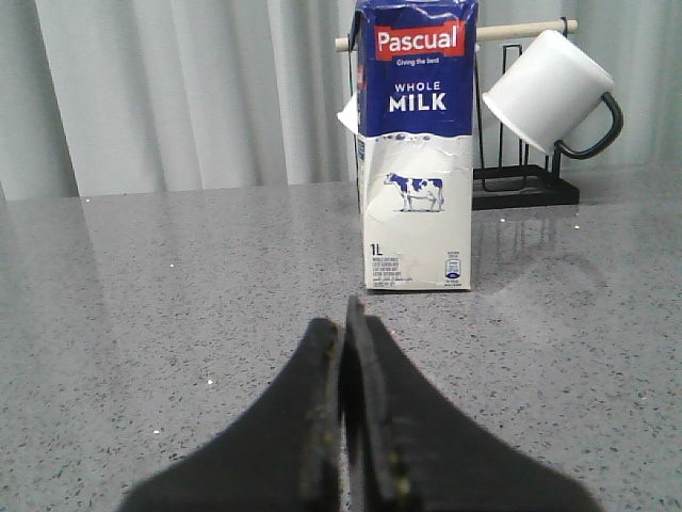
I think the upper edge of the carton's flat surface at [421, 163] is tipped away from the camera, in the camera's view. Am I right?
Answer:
Nope.
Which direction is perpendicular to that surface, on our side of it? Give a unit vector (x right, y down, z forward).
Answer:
(-0.17, 0.34, -0.92)
